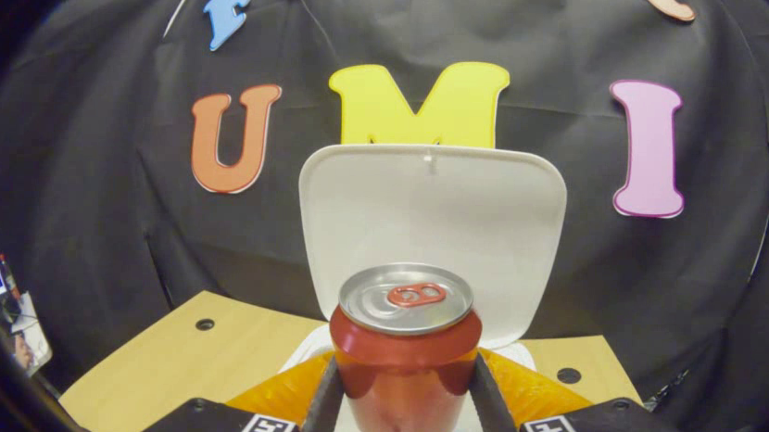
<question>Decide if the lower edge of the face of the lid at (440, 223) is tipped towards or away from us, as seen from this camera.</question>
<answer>Away</answer>
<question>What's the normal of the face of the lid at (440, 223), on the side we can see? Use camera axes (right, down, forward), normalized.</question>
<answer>(-0.23, 0.28, -0.93)</answer>
